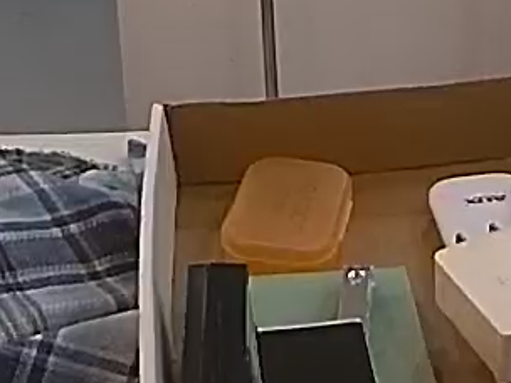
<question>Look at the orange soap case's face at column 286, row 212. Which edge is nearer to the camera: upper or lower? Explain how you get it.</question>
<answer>Normal (right, down, forward): x=0.01, y=-0.80, z=-0.60
Result: The lower edge</answer>
